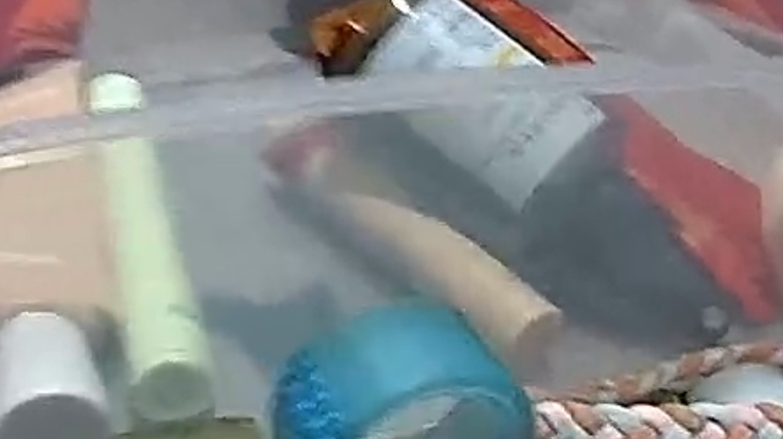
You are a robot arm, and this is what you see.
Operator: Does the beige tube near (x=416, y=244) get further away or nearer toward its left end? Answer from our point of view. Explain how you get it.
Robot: Ends: left (x=274, y=138); right (x=557, y=352)
Axis, right to left (right, down, forward): (-0.61, -0.47, -0.64)
Result: Nearer.
